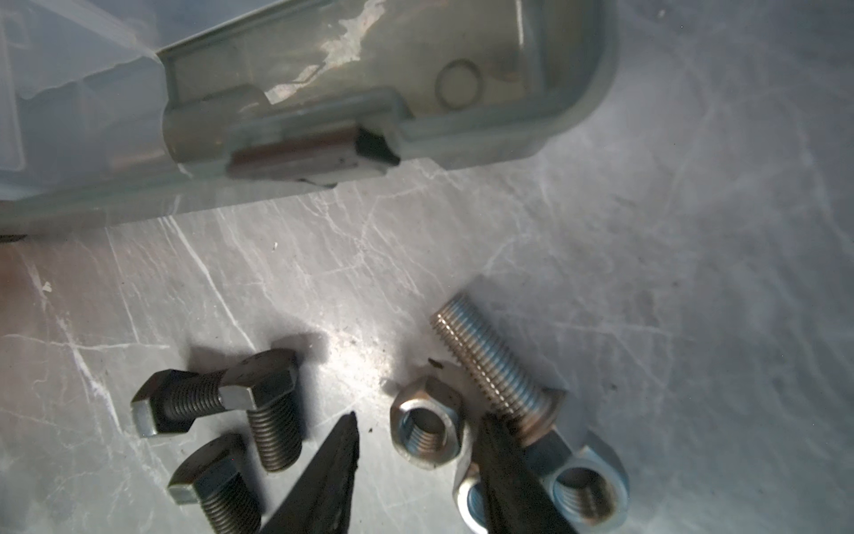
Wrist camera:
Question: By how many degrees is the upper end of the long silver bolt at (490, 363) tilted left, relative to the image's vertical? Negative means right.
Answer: 37

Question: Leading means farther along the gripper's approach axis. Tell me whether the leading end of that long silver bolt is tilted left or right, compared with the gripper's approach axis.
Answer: Left

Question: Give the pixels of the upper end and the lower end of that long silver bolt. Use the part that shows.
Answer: (445, 304) and (544, 433)

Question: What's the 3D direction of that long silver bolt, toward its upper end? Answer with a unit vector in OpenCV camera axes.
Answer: [-0.62, -0.76, 0.18]

